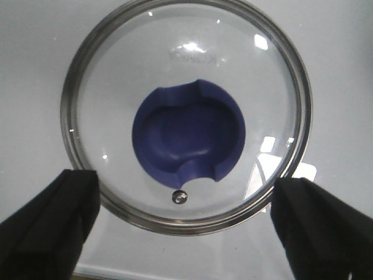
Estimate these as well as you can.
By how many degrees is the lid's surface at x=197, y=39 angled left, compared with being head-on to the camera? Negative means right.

-3

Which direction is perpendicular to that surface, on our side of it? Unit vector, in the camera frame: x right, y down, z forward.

[0.02, 0.22, -0.98]

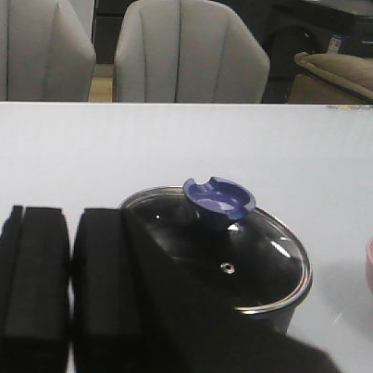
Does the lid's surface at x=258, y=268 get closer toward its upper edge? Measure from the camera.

no

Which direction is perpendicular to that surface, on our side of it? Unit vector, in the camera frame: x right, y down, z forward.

[0.31, -0.77, -0.56]

